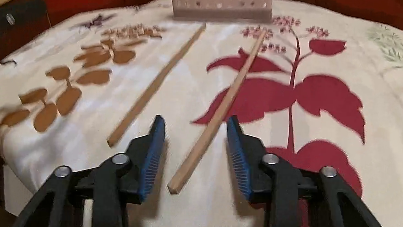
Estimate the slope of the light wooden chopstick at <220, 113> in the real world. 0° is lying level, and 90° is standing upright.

0°

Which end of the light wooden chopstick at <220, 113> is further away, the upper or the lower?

Upper

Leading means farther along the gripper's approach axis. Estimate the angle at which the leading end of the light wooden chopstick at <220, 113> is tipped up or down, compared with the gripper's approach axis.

Up by 20°

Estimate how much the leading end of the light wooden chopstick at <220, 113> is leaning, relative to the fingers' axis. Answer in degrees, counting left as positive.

-29

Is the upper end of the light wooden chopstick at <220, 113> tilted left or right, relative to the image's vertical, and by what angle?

Right by 30°

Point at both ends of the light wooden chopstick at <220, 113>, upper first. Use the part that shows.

<265, 30> and <171, 193>

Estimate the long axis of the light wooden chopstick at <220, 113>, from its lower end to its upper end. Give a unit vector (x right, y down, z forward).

x=0.44, y=-0.65, z=0.62

